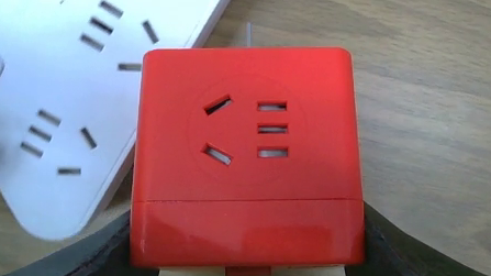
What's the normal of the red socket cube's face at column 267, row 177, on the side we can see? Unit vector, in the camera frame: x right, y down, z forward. x=-0.04, y=-0.29, z=-0.96
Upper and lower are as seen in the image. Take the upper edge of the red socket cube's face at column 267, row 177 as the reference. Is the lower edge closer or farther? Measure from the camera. Closer
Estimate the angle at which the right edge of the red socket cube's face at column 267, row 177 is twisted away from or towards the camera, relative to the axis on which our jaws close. 1 degree away
